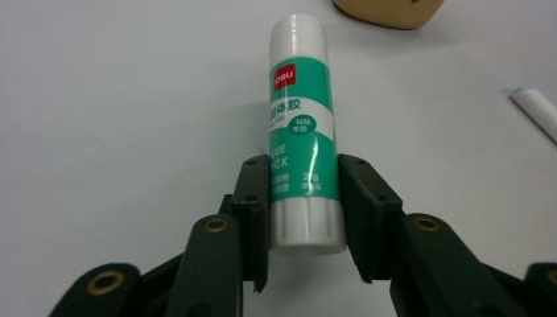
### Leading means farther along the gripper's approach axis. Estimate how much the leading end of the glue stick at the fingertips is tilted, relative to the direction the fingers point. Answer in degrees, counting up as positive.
52

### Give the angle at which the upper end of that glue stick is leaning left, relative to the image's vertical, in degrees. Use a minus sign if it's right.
2

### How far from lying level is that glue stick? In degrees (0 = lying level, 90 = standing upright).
9°.

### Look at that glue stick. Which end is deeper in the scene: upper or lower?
The upper end.

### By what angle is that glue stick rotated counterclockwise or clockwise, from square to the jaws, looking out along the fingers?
0°.

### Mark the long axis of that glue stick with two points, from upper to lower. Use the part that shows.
299,14 and 306,254

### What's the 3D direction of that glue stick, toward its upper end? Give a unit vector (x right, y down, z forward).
x=0.00, y=-0.94, z=0.34

